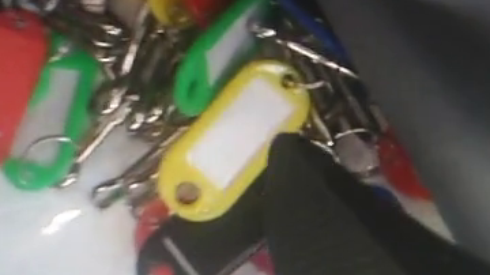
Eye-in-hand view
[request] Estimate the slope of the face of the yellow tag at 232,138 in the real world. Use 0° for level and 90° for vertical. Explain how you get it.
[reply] Normal (right, down, forward): (0.18, -0.01, -0.98)
Up: (0.07, -0.04, -1.00)
Result: 7 degrees.
